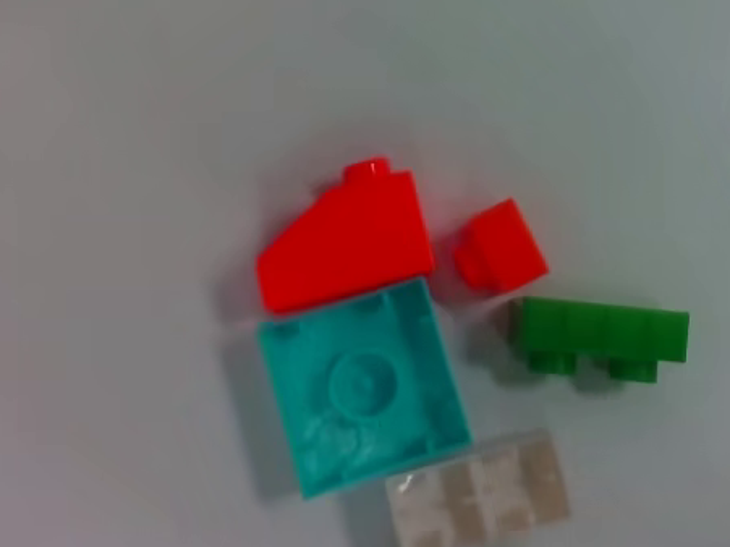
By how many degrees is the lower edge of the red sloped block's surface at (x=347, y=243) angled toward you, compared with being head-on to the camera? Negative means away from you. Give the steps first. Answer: Normal (right, down, forward): x=-0.04, y=-0.09, z=-1.00
Result: 7
